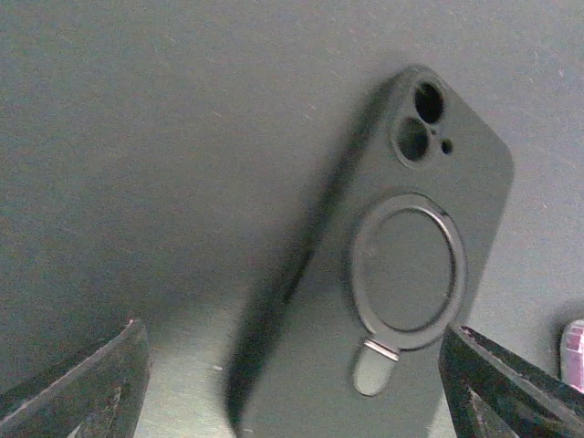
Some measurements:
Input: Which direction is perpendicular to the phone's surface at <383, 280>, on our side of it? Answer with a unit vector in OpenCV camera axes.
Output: x=0.43, y=-0.06, z=-0.90
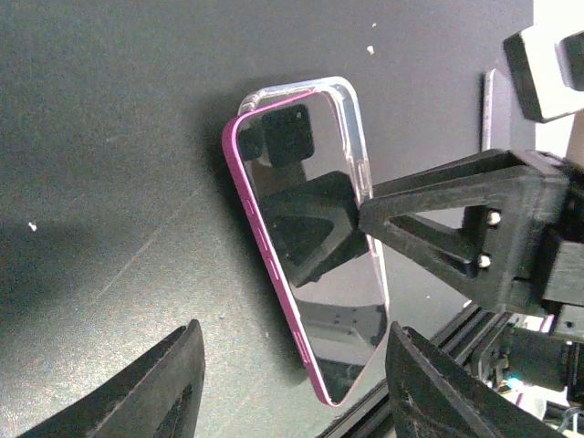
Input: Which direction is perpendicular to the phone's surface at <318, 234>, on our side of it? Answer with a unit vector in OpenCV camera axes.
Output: x=0.74, y=0.00, z=-0.67
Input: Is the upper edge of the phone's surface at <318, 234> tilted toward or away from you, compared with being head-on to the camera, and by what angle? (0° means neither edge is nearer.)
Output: 3° toward
